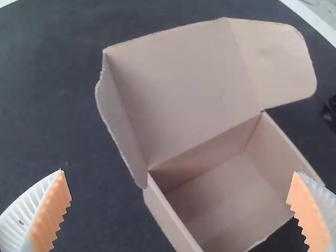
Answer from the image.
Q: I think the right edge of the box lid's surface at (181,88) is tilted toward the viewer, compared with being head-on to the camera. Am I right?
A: No.
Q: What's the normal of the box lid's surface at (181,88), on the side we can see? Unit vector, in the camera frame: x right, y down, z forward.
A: (0.41, 0.06, -0.91)
